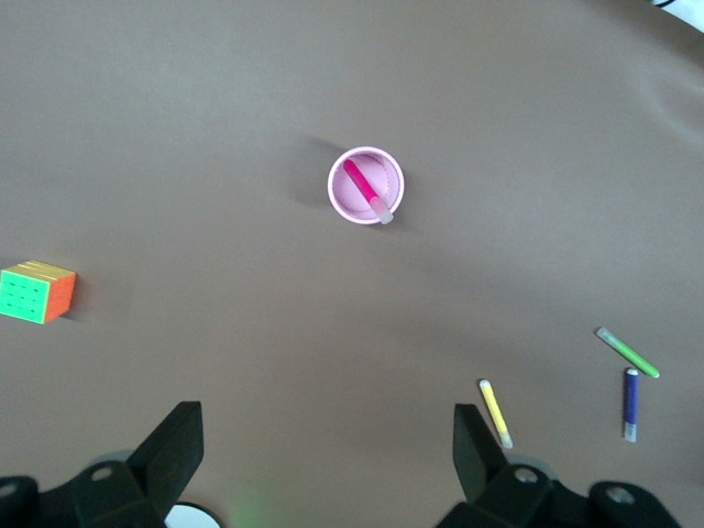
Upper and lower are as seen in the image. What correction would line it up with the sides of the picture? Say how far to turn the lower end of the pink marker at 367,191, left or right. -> turn it left by 36 deg
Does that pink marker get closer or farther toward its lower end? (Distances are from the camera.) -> closer
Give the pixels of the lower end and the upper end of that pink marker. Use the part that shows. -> 390,221 and 345,160
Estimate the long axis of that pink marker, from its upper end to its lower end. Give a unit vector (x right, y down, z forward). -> x=0.37, y=0.65, z=-0.66
